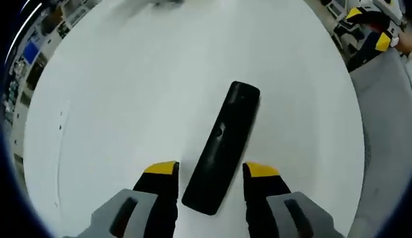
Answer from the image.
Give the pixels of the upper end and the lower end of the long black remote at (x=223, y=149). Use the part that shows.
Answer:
(x=245, y=83) and (x=197, y=211)
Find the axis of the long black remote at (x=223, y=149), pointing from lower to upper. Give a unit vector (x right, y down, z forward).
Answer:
x=0.37, y=-0.89, z=0.25
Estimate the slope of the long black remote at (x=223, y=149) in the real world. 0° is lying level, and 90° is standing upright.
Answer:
0 degrees
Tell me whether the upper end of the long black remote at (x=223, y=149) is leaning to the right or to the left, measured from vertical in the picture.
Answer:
right
